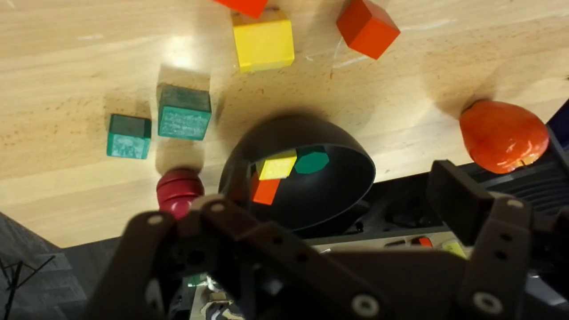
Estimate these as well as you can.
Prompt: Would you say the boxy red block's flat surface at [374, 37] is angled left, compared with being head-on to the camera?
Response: no

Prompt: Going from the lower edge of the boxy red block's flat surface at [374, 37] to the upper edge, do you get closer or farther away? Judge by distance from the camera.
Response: closer

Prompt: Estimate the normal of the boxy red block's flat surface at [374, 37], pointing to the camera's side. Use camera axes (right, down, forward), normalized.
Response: (0.20, 0.79, -0.58)

